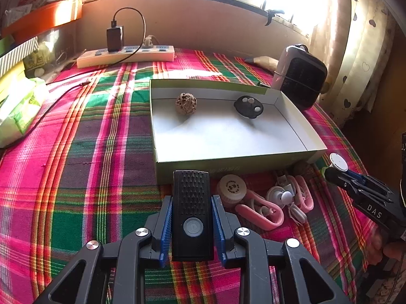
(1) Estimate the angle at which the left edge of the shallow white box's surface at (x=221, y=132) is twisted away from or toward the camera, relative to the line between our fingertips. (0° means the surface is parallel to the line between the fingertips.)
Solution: 8° toward
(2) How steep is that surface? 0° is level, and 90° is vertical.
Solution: 1°
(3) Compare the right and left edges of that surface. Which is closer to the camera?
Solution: Left
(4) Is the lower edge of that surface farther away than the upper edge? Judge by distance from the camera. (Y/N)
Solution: N
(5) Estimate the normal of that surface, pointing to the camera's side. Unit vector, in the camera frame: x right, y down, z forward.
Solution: x=0.21, y=-0.62, z=-0.76
